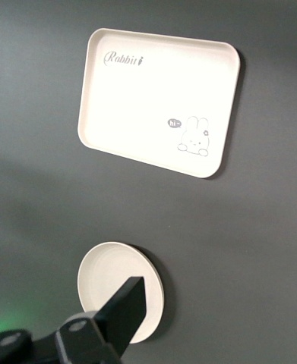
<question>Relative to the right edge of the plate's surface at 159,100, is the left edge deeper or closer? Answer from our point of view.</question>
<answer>Deeper</answer>
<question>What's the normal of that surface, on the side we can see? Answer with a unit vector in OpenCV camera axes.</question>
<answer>[-0.58, 0.09, -0.81]</answer>
